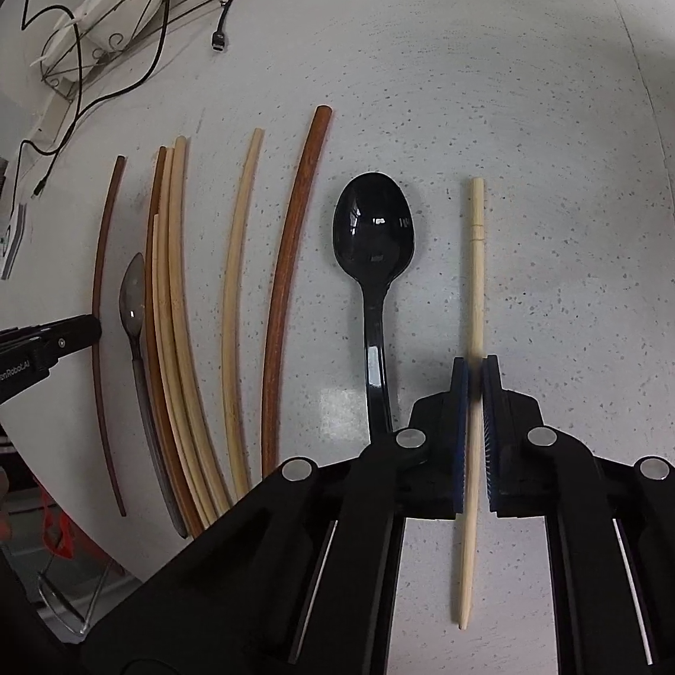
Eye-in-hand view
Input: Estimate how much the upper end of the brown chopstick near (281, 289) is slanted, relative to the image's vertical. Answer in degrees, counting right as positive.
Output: 9
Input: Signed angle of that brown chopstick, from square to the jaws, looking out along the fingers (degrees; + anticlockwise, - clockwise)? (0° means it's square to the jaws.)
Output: -6
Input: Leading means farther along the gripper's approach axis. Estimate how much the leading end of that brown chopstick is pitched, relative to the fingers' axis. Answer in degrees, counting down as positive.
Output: -66
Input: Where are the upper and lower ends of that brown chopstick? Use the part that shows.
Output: (327, 106) and (270, 477)
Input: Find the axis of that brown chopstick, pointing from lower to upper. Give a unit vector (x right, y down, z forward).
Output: x=0.13, y=-0.99, z=-0.04
